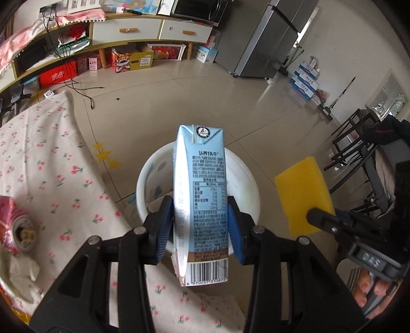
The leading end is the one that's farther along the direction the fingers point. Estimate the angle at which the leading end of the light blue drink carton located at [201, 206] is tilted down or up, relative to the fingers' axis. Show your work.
Ends: upper [201, 125]; lower [201, 286]
Axis, lower to upper (right, down, forward): (-0.01, -0.96, 0.28)
Fingers: (-0.05, -0.30, 0.95)
Result: 57° up

